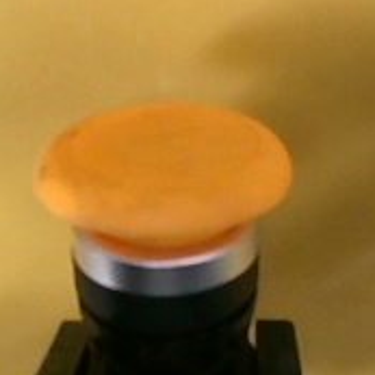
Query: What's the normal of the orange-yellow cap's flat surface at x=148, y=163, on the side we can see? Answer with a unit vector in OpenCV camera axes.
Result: (0.05, -0.79, -0.61)
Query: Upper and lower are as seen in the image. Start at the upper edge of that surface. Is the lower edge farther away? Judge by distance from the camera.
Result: nope
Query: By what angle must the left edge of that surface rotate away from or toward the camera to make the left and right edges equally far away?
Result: turn it away from the camera by 3°
